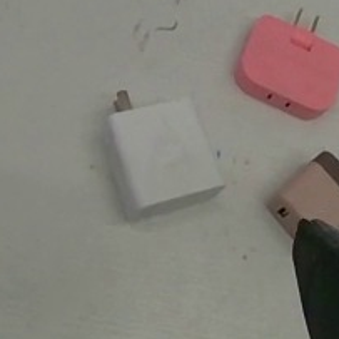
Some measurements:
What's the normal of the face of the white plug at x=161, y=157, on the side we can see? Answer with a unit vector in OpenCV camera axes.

x=0.26, y=-0.34, z=-0.90

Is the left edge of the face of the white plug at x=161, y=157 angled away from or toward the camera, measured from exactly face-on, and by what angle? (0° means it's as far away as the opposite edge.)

16° toward the camera

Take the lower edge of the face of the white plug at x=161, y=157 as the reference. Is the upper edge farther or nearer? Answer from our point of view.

Farther

